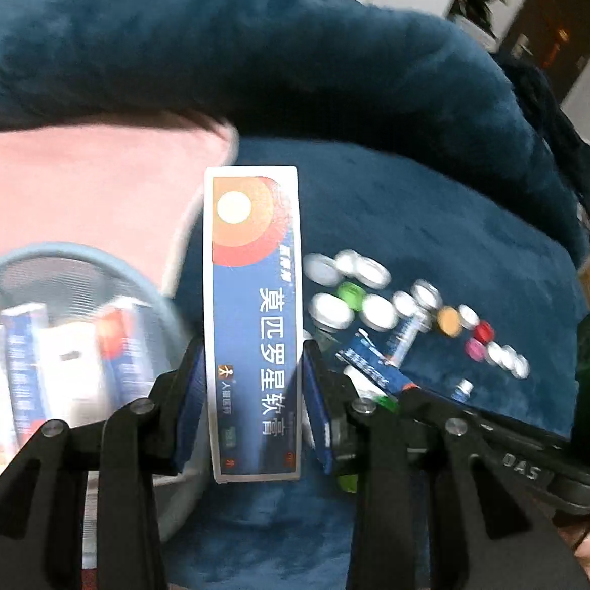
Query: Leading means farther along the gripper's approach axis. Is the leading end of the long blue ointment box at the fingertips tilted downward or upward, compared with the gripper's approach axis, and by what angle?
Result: up by 69°
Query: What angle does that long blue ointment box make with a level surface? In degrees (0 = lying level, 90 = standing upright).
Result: 29°
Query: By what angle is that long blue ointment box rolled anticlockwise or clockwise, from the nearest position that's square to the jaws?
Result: 0°
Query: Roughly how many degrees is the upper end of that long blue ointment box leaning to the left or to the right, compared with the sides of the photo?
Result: 0°
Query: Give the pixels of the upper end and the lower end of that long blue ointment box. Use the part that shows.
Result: x=255, y=165 and x=252, y=484
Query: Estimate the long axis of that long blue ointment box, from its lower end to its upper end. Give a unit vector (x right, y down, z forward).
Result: [0.00, -1.00, 0.01]
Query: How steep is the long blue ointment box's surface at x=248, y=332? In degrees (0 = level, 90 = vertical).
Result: 31°
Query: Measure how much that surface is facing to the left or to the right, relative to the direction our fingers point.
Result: right by 1°
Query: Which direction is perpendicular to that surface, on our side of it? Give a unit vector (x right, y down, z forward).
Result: [0.15, -0.01, -0.99]
